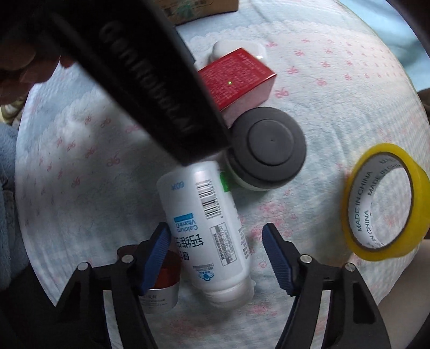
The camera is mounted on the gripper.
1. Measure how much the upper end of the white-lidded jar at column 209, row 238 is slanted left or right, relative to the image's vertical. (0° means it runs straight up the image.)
18 degrees left
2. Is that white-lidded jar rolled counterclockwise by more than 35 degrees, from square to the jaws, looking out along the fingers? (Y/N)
N
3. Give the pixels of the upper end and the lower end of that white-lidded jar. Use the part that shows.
column 188, row 165 and column 233, row 308
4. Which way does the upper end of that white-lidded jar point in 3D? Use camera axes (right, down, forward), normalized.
x=-0.28, y=-0.95, z=0.10
